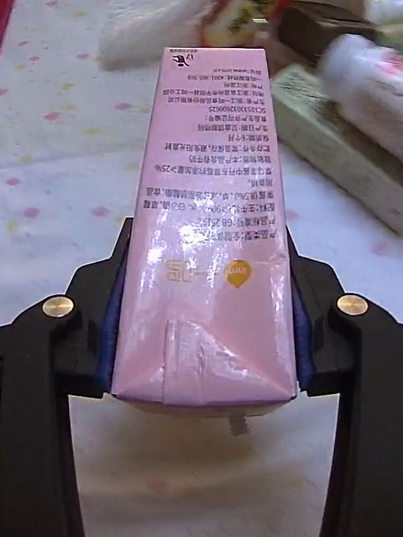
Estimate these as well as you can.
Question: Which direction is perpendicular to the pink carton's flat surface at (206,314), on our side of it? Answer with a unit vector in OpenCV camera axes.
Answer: (-0.01, -0.49, -0.87)

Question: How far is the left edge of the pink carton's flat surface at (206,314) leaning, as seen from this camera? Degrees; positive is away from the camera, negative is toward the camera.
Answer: 0

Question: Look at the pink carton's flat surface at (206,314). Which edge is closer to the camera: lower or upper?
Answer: lower

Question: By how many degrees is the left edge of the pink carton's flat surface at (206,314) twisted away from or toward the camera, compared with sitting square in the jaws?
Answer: 2° away

